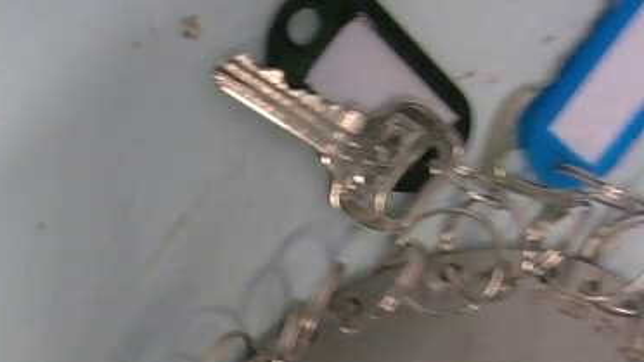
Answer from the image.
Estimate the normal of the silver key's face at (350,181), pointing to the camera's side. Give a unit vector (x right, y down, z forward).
(0.23, 0.26, -0.94)
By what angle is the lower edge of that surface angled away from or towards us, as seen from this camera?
16 deg away
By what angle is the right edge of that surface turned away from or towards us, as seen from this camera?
16 deg away
